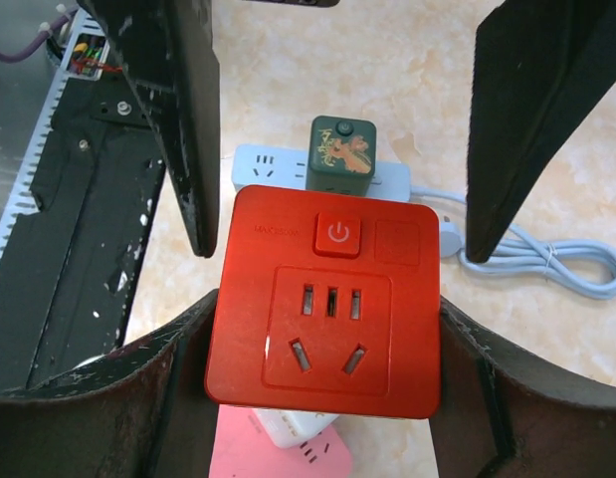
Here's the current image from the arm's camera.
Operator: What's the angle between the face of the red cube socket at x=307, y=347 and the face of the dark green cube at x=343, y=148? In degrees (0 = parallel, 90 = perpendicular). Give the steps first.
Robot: Normal (right, down, forward): (0.04, -0.36, -0.93)
Other normal: (0.05, -0.32, -0.95)
Result: 2°
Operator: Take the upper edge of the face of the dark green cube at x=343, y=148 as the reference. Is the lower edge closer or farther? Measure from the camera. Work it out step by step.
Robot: Normal (right, down, forward): (0.05, -0.32, -0.95)
Result: closer
